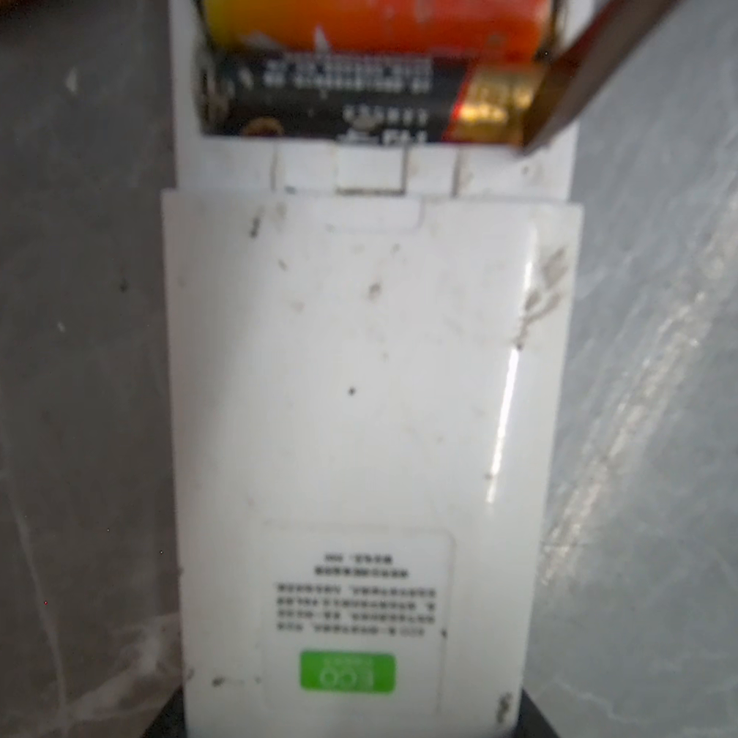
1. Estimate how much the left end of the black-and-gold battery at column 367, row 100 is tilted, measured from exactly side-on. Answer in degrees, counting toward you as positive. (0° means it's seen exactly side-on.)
-2
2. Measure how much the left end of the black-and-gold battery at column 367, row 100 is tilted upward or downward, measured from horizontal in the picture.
Upward by 2°
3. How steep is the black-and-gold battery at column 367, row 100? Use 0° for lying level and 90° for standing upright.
1°
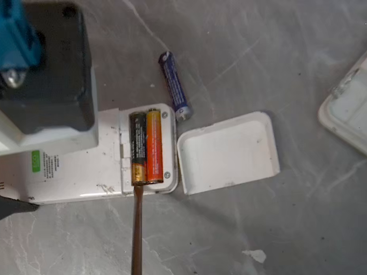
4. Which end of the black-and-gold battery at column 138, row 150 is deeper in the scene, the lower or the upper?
The upper end
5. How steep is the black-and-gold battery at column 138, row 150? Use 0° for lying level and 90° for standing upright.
1°
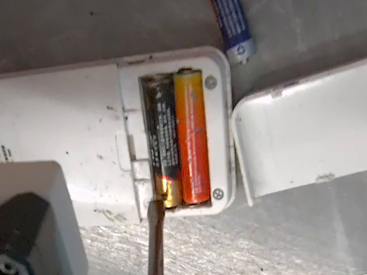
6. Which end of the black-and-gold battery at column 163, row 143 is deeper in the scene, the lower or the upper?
The lower end
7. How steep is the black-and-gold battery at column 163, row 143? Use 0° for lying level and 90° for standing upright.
0°
